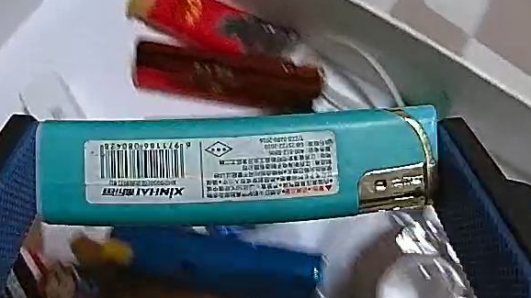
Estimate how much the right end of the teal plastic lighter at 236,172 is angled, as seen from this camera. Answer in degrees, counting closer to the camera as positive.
0
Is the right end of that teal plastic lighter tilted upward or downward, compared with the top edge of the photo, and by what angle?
4° up
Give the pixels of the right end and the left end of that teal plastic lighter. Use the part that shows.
442,149 and 29,178
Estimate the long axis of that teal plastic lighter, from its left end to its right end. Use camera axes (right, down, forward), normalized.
(0.99, -0.08, 0.06)
